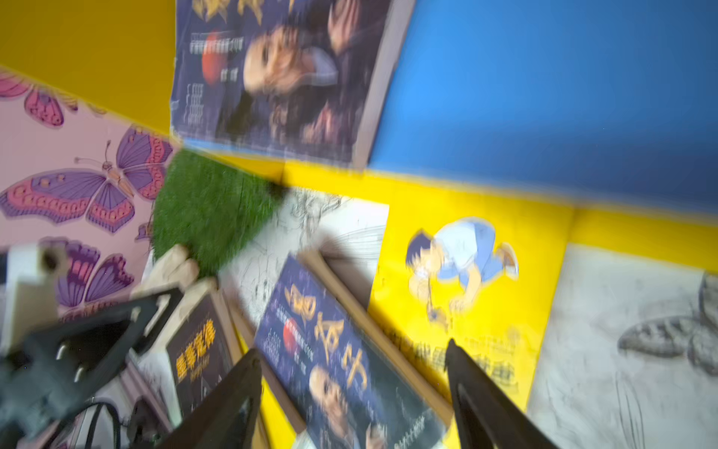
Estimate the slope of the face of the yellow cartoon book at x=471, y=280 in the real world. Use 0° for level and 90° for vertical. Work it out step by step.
Normal (right, down, forward): [-0.54, -0.08, -0.84]
Up: [-0.47, -0.13, -0.87]
Result: 5°.
